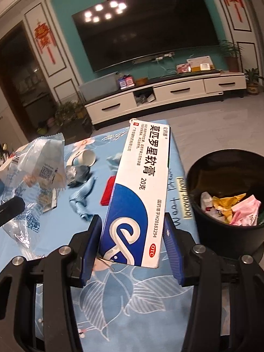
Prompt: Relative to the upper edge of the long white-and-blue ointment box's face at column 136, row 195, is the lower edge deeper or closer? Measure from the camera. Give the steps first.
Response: Normal (right, down, forward): x=0.04, y=-0.51, z=-0.86
Result: Closer.

